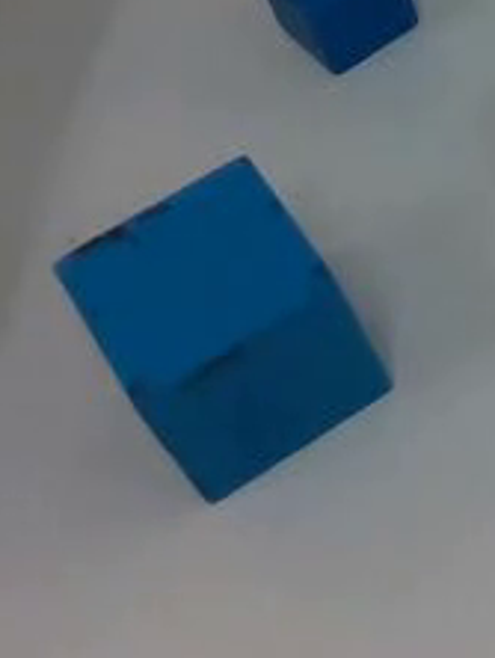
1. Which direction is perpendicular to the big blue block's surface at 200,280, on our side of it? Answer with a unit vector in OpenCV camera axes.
[-0.32, -0.53, -0.79]
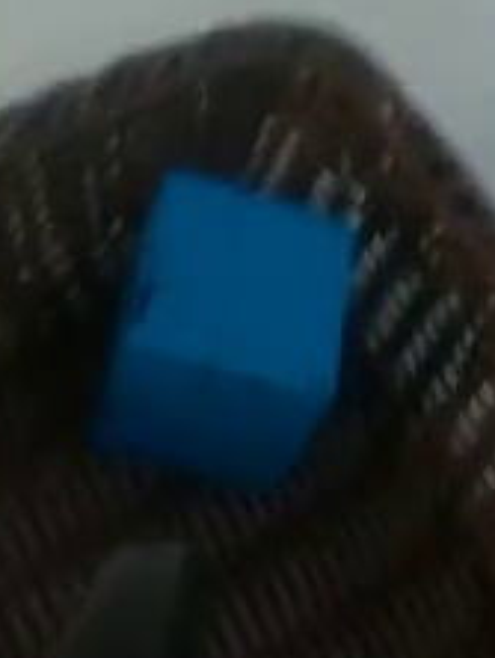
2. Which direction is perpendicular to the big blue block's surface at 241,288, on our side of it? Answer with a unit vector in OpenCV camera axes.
[0.27, -0.46, -0.85]
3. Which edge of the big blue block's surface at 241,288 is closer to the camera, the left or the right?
the left edge
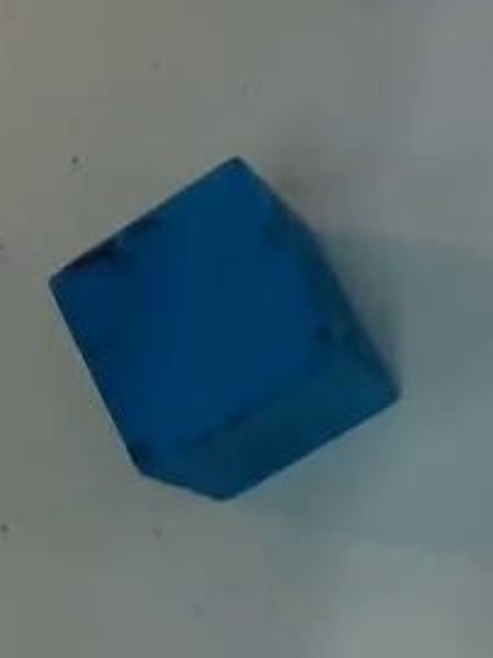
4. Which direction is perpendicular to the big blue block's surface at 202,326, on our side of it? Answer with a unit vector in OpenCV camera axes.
[-0.35, -0.23, -0.91]
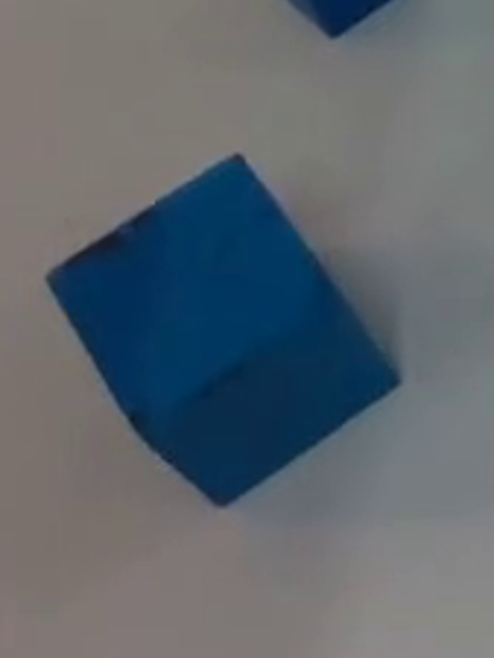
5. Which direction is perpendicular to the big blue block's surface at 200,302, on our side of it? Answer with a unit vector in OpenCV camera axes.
[-0.36, -0.42, -0.84]
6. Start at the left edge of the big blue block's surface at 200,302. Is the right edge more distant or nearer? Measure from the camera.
nearer
